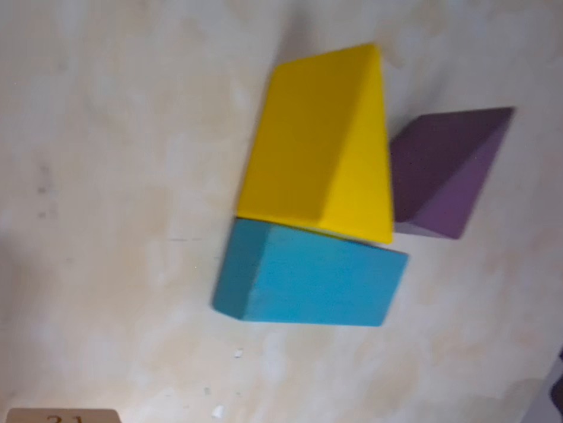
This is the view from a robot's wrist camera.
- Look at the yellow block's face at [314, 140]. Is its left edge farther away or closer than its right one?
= farther away
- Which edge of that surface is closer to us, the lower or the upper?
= the lower edge
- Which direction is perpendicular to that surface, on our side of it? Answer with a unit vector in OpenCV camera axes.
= (-0.53, -0.17, -0.83)
